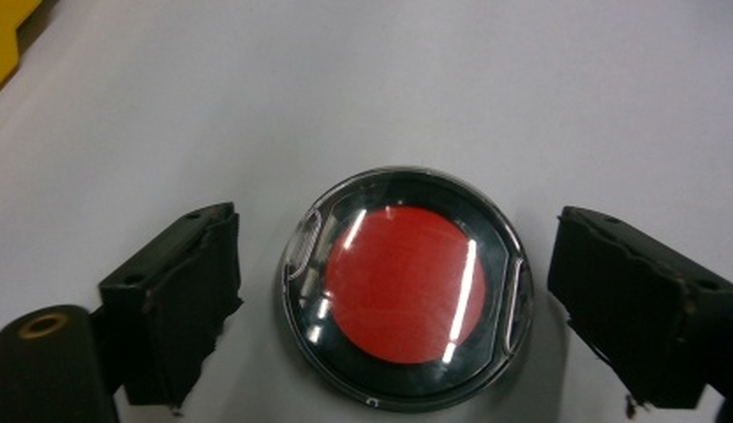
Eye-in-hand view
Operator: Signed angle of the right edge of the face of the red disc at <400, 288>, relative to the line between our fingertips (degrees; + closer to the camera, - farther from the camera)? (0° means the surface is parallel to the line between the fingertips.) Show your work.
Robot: Normal (right, down, forward): [0.02, -0.39, -0.92]
Line between the fingertips: [1.00, 0.00, 0.02]
Result: 0
